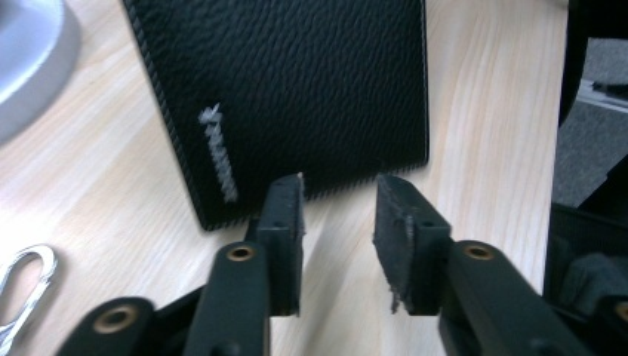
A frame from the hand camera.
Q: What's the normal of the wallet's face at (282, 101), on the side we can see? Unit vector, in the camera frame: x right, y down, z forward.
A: [0.27, 0.29, -0.92]
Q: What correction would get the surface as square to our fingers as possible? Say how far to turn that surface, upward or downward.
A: 0°
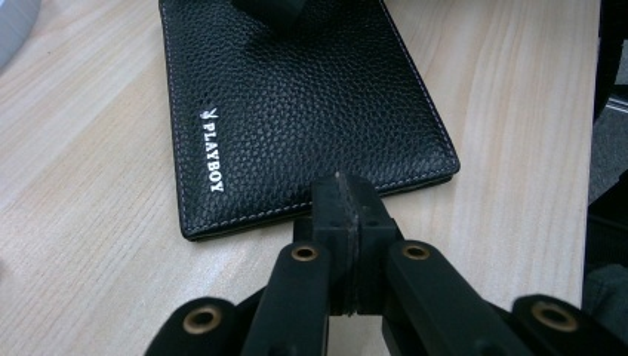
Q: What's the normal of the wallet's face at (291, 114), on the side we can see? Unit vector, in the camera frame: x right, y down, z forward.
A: [0.02, -0.44, -0.90]
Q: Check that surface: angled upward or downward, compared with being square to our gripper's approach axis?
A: upward
